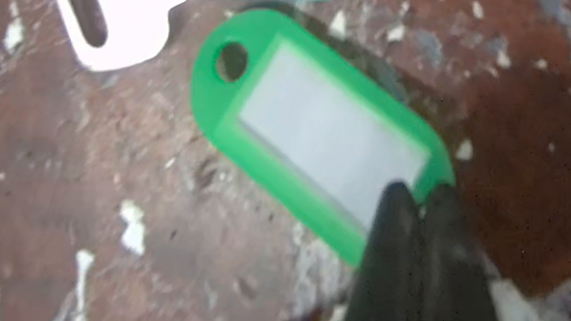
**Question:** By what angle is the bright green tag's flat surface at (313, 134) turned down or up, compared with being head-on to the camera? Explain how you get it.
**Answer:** Normal (right, down, forward): x=-0.38, y=0.25, z=-0.89
Result: 14 degrees down

